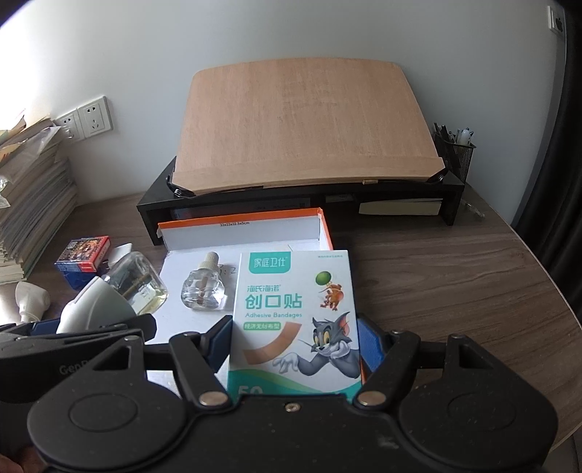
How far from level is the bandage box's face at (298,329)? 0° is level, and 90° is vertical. 12°.
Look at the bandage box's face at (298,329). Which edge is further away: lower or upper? The upper edge.
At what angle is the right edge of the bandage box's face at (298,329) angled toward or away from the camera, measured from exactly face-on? Toward the camera by 1°.
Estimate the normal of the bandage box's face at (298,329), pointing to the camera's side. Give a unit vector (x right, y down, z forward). x=-0.03, y=-0.64, z=-0.77
